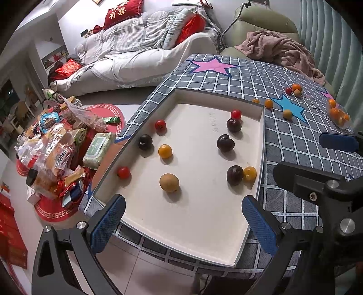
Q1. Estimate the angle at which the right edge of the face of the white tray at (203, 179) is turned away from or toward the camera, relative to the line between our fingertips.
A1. toward by 7°

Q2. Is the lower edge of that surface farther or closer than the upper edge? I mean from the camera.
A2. closer

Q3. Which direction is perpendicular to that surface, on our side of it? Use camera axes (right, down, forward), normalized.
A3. (-0.11, -0.61, -0.79)

